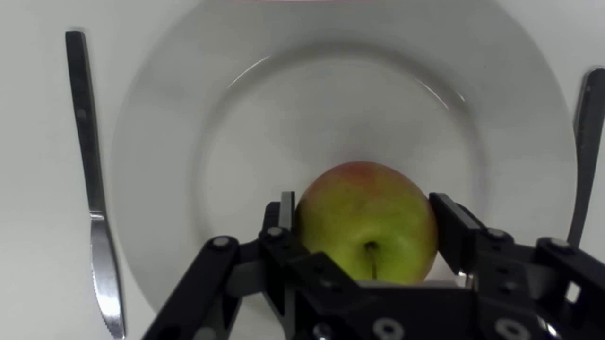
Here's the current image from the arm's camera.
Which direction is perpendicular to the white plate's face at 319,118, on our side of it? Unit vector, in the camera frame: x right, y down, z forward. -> (-0.01, 0.17, -0.99)
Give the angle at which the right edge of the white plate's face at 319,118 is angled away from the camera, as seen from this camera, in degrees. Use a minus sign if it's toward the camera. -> 3
